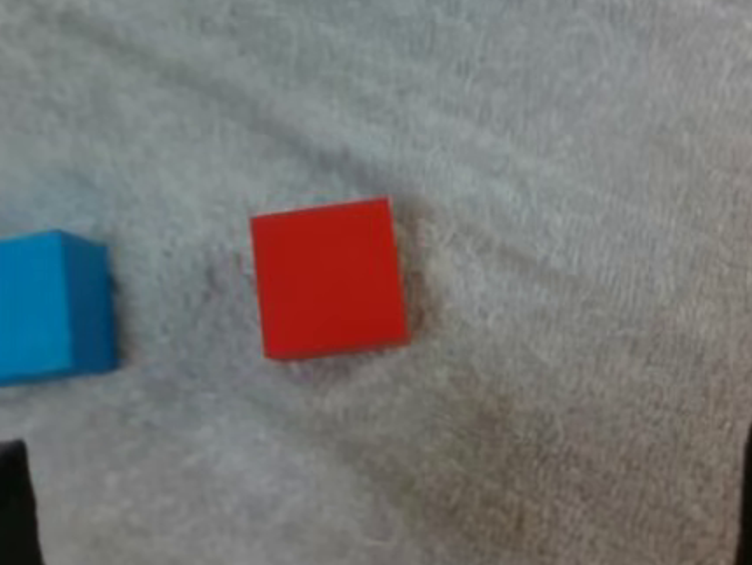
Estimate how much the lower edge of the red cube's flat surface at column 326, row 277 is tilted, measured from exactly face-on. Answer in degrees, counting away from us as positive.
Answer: -6
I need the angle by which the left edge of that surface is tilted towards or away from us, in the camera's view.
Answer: away by 2 deg
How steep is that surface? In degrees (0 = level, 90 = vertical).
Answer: 3 deg
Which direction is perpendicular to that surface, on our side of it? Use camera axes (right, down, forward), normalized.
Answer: [0.01, -0.10, -1.00]
